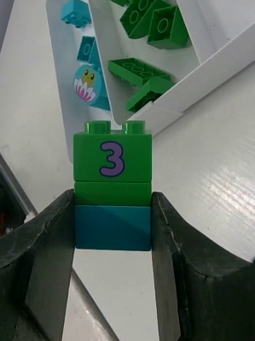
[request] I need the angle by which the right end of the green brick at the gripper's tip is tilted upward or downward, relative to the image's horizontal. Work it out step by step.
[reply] Ends: right [151, 195]; left [74, 192]
Result: down by 2°
